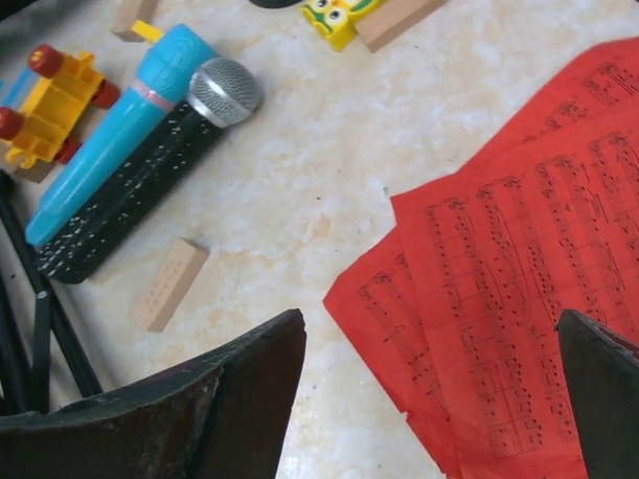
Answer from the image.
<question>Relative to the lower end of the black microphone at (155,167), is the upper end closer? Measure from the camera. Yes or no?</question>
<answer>yes</answer>
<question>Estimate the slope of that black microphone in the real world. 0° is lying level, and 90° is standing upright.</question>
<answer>4 degrees</answer>
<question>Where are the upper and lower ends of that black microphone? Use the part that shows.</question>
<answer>(248,70) and (49,276)</answer>
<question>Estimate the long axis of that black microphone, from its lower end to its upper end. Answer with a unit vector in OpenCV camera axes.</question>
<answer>(0.69, -0.68, -0.25)</answer>
